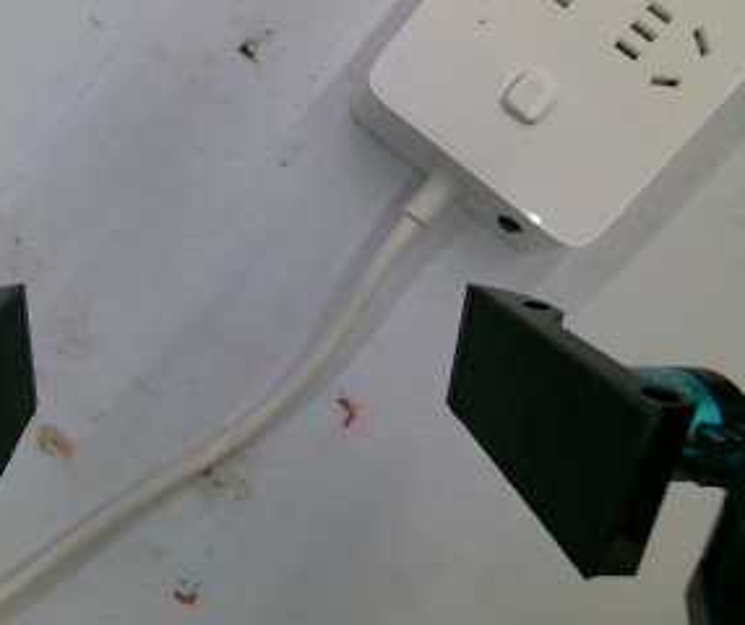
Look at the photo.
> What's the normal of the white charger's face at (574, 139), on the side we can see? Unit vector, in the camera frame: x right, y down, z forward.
[0.20, 0.06, -0.98]
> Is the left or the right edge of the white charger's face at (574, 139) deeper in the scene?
Right
